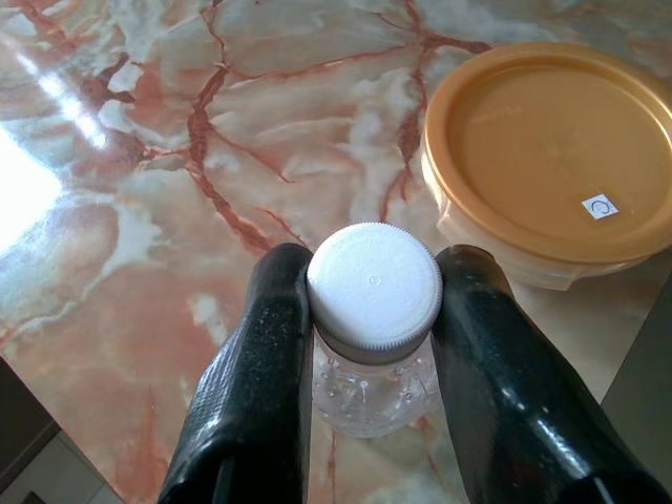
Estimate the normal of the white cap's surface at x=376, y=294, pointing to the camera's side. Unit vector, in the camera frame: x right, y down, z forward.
[-0.04, -0.51, -0.86]

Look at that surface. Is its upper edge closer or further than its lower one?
Further

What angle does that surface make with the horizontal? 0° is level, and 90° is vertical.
5 deg

